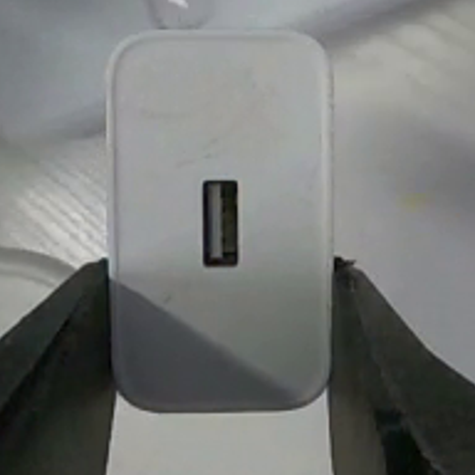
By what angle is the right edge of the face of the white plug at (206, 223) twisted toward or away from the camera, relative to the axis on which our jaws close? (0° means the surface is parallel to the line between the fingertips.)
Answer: 2 degrees away
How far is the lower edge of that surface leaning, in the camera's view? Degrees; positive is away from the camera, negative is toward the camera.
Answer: 10
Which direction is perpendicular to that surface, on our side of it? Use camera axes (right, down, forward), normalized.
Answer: (0.01, 0.19, -0.98)
